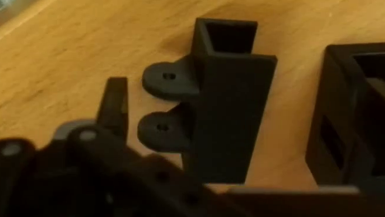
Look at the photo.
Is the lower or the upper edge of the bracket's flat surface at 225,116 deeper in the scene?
The lower edge.
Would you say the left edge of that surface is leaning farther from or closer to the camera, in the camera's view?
Closer to the camera.
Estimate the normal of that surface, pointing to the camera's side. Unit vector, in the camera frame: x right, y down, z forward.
x=0.11, y=0.61, z=-0.79
